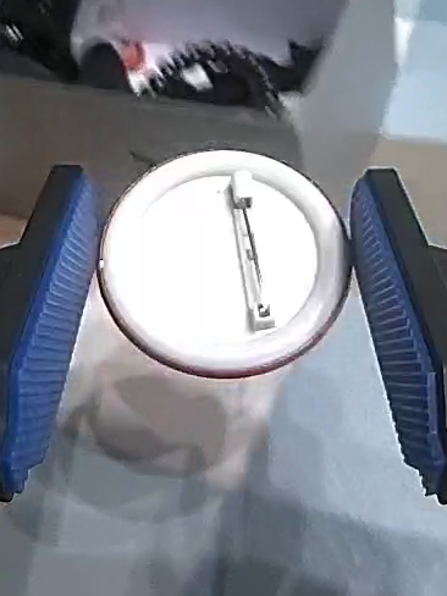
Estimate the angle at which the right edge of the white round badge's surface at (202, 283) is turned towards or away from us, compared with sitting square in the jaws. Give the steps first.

Normal (right, down, forward): x=-0.03, y=-0.33, z=-0.95
Line between the fingertips: x=1.00, y=0.00, z=0.00
Result: 2° towards

